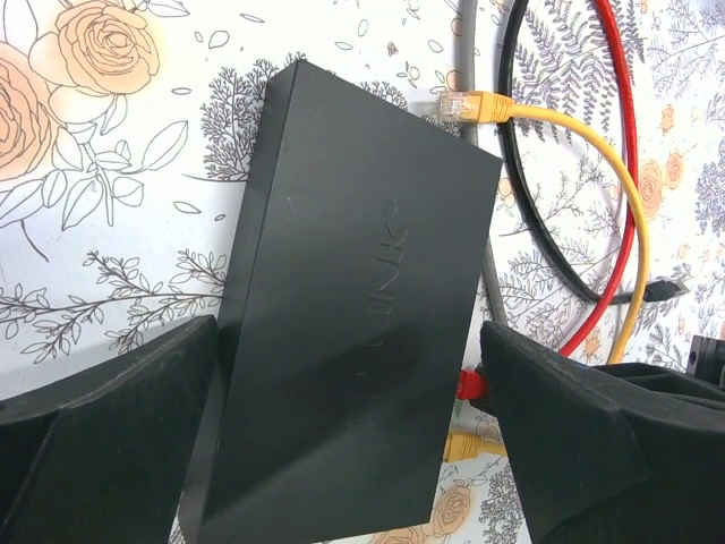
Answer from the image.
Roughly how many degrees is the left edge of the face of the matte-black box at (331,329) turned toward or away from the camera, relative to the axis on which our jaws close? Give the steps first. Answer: Normal (right, down, forward): x=0.54, y=0.12, z=-0.83
Line between the fingertips: x=1.00, y=0.00, z=0.02
Result: 32° toward
